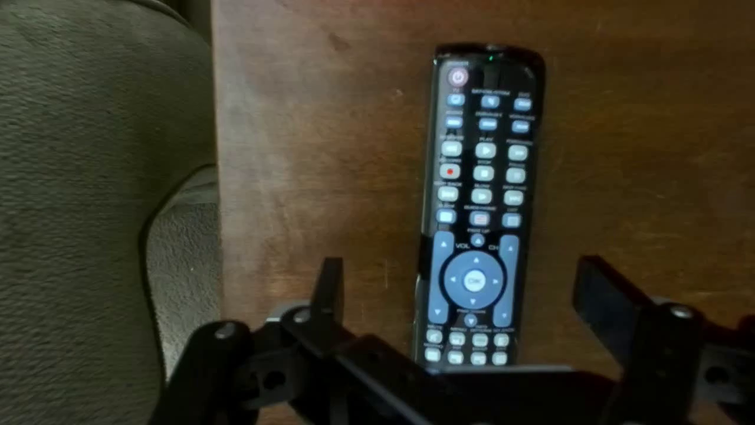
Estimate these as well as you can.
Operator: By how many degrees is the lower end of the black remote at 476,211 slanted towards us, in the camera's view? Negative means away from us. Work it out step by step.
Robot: Ends: lower 467,376; upper 485,43
Axis, upper to lower (right, down, forward): [-0.03, 1.00, 0.09]
Result: -5
